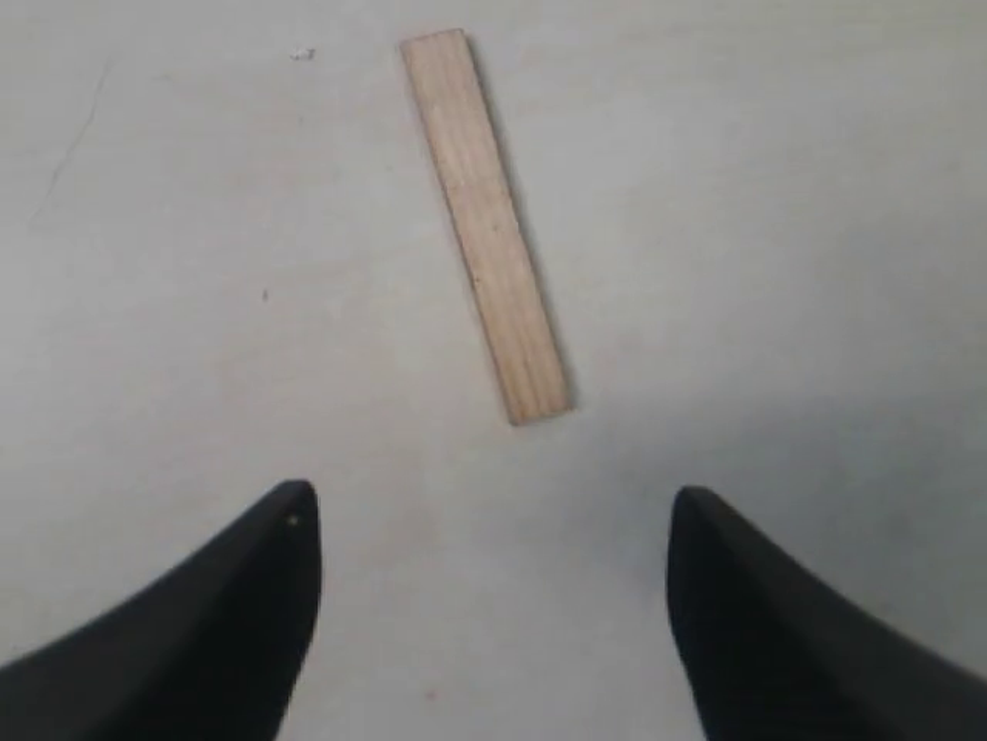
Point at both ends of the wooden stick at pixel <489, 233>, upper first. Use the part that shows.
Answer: <434, 33> and <541, 418>
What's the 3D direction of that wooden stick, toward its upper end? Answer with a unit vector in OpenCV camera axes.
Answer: (-0.27, -0.96, -0.07)
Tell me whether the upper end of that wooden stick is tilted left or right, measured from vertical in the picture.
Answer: Left
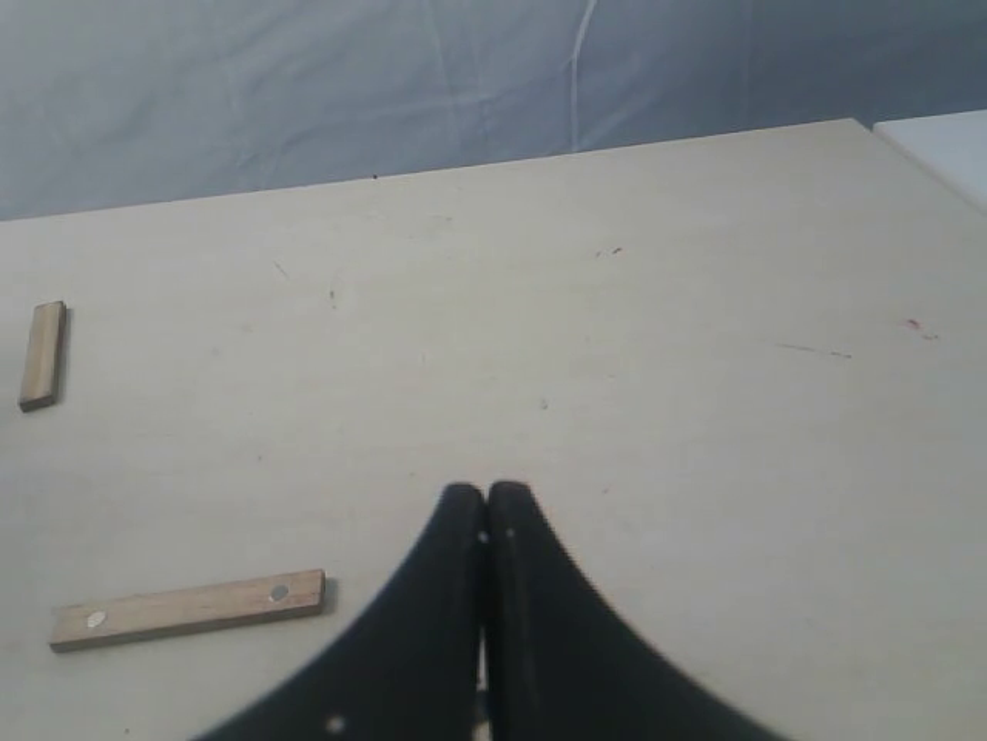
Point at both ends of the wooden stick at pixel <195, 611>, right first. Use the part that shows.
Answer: <325, 589> and <50, 634>
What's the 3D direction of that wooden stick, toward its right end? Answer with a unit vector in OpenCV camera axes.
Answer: (0.99, -0.15, 0.04)
